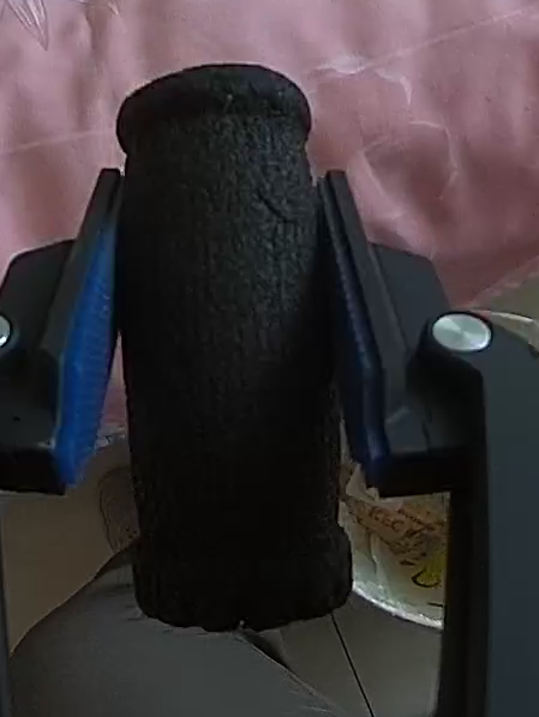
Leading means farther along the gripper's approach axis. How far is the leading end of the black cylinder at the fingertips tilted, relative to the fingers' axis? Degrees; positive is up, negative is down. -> 42
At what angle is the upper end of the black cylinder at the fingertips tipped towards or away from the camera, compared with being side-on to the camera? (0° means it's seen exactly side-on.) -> Away by 7 deg
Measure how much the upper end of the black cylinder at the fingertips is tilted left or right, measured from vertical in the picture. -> Left by 5 deg
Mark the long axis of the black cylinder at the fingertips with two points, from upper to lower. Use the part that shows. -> (201, 66) and (252, 628)
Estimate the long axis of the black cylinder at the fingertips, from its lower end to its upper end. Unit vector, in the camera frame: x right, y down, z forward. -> [-0.10, -0.99, 0.09]
